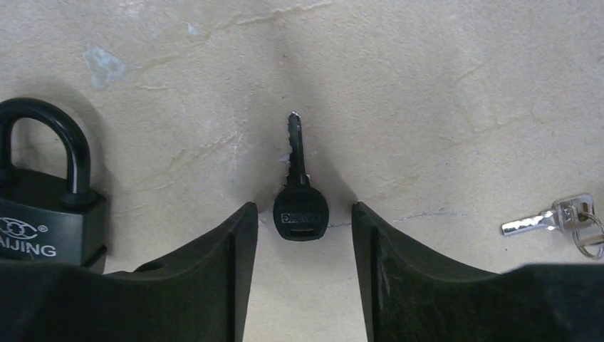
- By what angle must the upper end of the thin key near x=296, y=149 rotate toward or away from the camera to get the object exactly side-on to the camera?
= turn it 16° away from the camera
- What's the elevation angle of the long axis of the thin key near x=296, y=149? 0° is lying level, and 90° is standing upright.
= 5°
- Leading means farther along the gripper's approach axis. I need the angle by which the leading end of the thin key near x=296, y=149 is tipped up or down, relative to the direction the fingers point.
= 60° up
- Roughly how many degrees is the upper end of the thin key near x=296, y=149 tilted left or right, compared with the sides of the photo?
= 3° left
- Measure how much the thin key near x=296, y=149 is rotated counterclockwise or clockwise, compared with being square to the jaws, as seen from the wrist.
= 3° counterclockwise
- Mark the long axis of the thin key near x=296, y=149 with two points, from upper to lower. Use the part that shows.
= x=294, y=112 and x=298, y=185
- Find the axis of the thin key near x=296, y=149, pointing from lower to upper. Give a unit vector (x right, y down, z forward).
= (-0.05, -0.94, -0.34)
